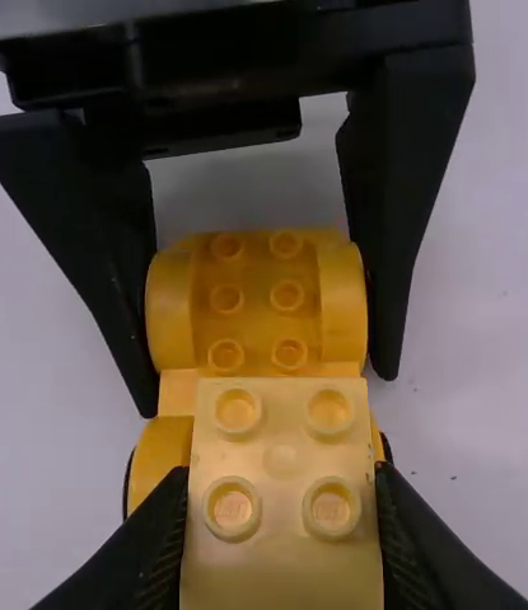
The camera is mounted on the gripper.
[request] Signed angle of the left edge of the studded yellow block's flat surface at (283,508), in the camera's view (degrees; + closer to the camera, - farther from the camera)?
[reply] -1
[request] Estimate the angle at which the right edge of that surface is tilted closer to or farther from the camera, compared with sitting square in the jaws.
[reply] 1 degree closer to the camera
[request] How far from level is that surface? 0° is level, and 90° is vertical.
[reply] 1 degree
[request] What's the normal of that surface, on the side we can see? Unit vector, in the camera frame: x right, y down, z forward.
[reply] (-0.05, -0.45, -0.89)
